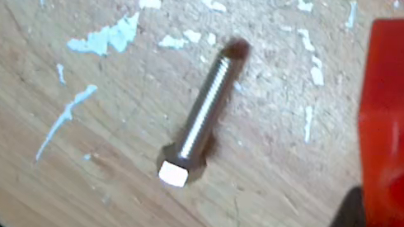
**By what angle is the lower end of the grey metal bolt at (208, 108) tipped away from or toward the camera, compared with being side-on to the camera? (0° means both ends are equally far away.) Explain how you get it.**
Ends: lower (170, 185); upper (241, 40)
Axis, upper to lower (right, down, forward): x=-0.36, y=0.82, z=0.45
Result: away from the camera by 26°

